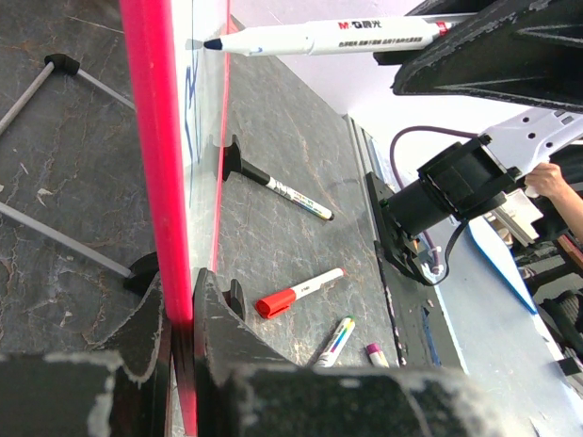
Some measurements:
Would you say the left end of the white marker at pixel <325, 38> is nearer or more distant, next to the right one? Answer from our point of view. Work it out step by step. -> Ends: left <203, 46>; right <470, 29>
Axis, right to left (right, down, forward): (-0.91, 0.13, -0.39)
Result: Nearer.
